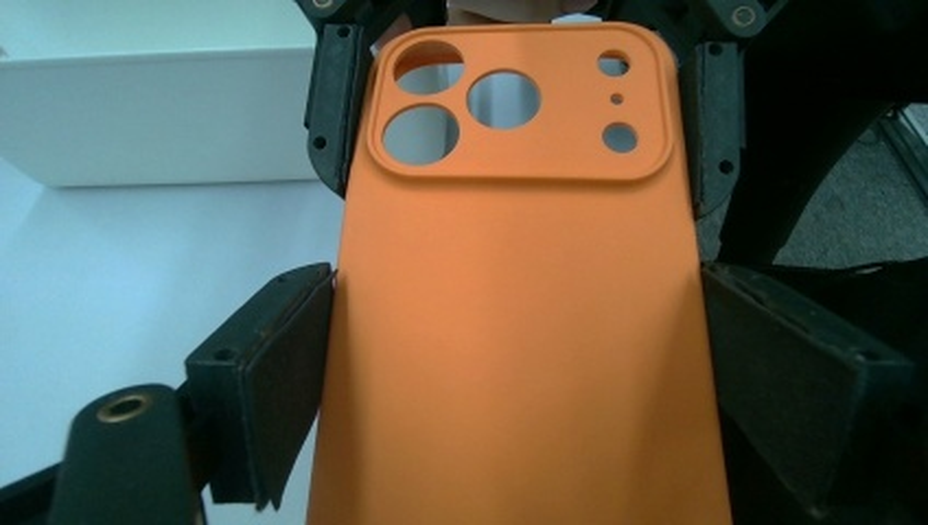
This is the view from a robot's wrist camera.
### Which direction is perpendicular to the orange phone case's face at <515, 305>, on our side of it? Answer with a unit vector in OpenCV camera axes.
[-0.07, -0.27, -0.96]

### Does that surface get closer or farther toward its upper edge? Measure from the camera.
Farther

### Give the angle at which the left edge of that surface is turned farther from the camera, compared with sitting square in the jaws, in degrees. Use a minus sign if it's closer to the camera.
4

